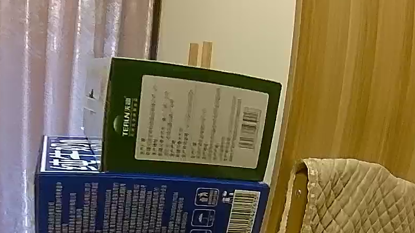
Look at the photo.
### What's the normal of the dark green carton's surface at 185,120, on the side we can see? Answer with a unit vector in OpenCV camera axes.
[0.37, 0.15, -0.92]

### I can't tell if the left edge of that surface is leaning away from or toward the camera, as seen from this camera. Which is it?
Toward the camera

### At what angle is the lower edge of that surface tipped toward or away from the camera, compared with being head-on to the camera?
Away from the camera by 9°

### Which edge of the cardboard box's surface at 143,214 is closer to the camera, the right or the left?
The left edge

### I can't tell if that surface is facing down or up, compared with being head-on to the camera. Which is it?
Down

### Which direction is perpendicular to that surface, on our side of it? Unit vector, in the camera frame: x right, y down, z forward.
[0.37, 0.14, -0.92]

